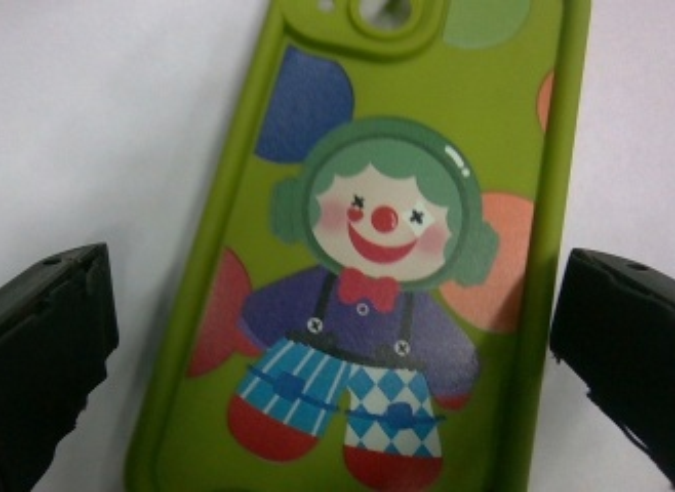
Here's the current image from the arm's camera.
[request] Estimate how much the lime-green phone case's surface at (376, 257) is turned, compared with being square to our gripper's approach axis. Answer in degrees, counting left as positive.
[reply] 1
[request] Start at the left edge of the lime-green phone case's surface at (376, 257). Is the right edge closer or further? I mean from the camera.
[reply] Further
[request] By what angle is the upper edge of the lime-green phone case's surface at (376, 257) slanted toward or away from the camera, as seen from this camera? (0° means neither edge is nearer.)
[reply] Away by 12°
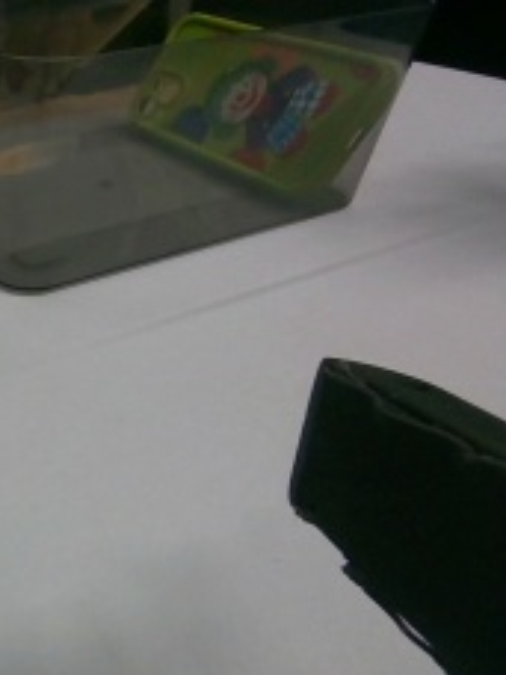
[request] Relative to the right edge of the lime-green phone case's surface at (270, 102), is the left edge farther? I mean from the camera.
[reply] No
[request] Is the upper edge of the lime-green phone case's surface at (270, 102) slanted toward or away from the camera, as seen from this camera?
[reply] Toward
